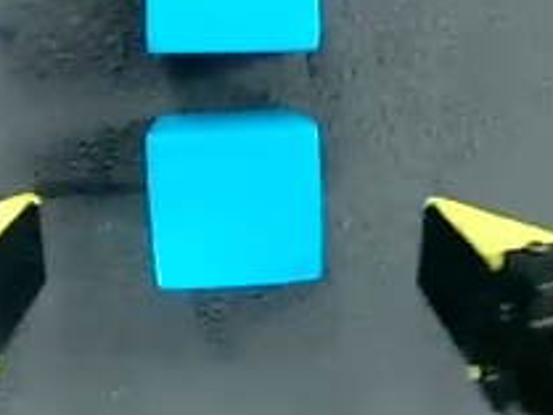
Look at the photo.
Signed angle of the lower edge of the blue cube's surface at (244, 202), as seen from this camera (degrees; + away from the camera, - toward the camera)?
15
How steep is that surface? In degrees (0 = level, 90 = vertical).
1 degree.
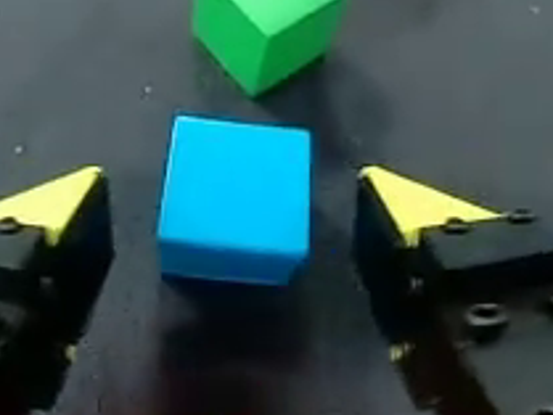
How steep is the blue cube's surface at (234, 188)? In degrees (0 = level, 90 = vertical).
4 degrees.
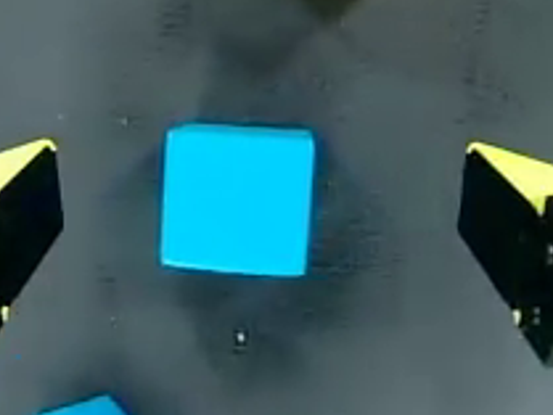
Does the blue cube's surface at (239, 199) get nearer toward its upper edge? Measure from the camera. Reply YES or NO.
YES
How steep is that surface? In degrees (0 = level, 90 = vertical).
2 degrees.
